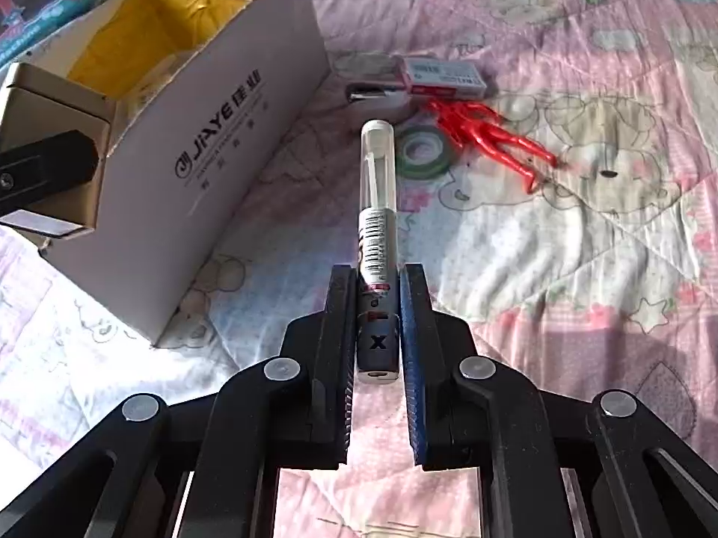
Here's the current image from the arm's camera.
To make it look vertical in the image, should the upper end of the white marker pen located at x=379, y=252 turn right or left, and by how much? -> 0°
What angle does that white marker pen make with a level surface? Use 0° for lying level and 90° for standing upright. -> 1°
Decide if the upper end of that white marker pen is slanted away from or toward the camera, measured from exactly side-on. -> Away
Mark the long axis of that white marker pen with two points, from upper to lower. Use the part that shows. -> x=378, y=120 and x=379, y=382
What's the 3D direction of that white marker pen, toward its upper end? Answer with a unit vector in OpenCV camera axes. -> [0.02, -0.86, 0.50]
